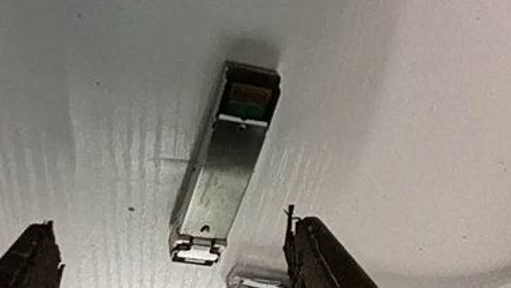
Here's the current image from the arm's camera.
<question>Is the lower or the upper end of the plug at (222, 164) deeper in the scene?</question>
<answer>the lower end</answer>
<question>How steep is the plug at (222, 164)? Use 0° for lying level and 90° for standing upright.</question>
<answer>1 degree</answer>
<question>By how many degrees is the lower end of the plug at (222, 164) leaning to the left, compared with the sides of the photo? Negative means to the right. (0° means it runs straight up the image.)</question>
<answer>20</answer>
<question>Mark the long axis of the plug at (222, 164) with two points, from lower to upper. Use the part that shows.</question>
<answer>(184, 264) and (256, 64)</answer>
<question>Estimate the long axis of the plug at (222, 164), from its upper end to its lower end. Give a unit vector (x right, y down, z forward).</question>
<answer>x=-0.30, y=0.82, z=0.49</answer>
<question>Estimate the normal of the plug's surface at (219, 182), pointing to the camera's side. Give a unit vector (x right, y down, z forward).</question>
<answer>x=0.14, y=0.56, z=-0.82</answer>
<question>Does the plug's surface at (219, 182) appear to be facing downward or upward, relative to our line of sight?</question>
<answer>downward</answer>
